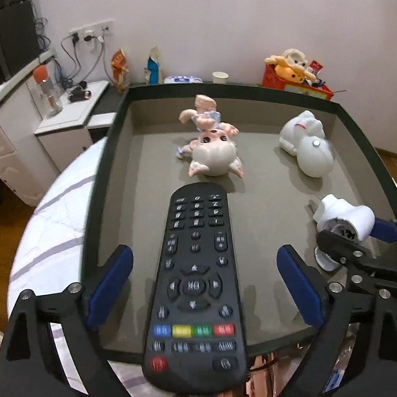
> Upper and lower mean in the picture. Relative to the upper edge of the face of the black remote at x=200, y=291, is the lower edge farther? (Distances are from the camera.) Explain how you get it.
Normal (right, down, forward): [-0.04, -0.80, -0.60]
Result: no
